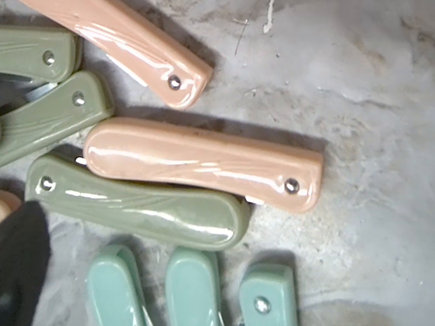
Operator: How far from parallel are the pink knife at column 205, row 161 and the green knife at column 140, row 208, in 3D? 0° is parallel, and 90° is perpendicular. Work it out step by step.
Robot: Ends: right column 322, row 183; left column 85, row 138
Axis, left to right (right, down, forward): (0.96, 0.17, -0.21)
Other ends: right column 248, row 232; left column 23, row 182
Other axis, left to right: (0.95, 0.17, -0.27)
Result: 3°
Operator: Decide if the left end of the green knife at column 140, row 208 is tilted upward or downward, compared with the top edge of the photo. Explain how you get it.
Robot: Ends: left column 23, row 182; right column 248, row 232
Result: Upward
